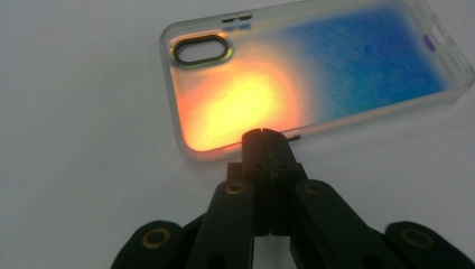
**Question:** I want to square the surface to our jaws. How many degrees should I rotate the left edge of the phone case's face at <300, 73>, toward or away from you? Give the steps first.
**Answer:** Normal (right, down, forward): [0.00, -0.32, -0.95]
Line between the fingertips: [1.00, 0.00, 0.00]
Result: 0 degrees

